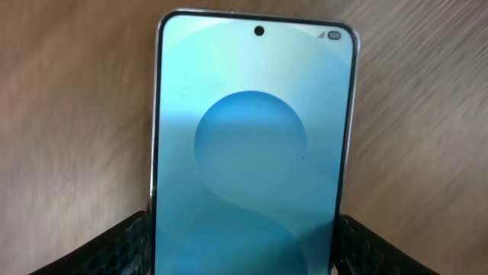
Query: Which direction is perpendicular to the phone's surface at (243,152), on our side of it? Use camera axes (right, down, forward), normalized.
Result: (0.04, 0.14, -0.99)
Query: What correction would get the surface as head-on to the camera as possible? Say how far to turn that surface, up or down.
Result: turn it 11° up
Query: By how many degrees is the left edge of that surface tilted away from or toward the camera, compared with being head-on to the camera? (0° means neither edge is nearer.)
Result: 2° toward
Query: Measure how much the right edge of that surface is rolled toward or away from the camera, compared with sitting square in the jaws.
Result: 3° away
